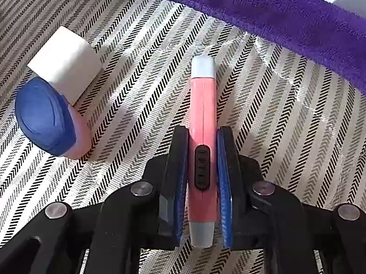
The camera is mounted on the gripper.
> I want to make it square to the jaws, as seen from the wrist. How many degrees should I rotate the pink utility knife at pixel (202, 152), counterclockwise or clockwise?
0 deg.
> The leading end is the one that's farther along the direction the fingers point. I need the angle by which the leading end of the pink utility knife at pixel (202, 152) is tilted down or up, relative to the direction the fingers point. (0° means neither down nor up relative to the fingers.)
Up by 46 deg.
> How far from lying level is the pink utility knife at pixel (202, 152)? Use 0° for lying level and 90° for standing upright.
1 deg.
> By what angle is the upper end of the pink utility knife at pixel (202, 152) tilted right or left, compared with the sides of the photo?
0 deg.
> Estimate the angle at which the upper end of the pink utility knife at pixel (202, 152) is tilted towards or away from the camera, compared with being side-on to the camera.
Away by 12 deg.
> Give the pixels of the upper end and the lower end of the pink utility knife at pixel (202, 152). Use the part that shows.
(203, 55) and (202, 248)
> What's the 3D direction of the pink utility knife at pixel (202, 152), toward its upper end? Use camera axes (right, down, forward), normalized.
x=0.03, y=-0.97, z=0.24
